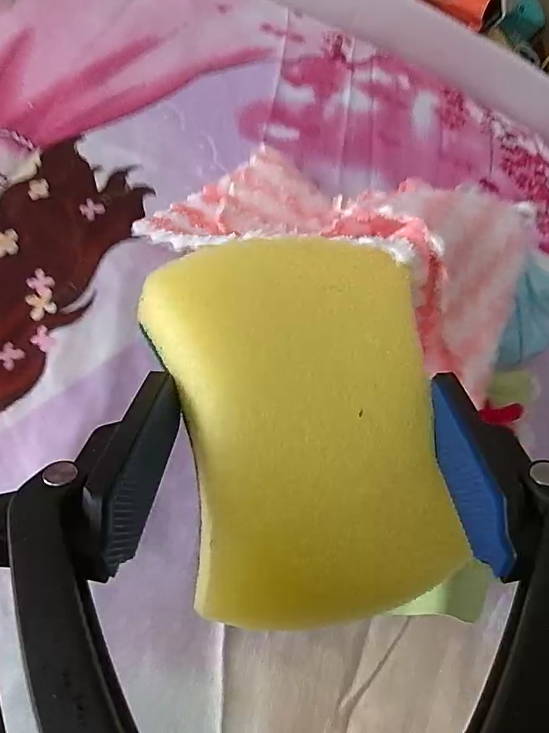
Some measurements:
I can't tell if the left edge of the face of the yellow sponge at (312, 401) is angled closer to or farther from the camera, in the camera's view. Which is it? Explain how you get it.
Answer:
Normal (right, down, forward): [0.21, -0.26, -0.94]
Result: closer
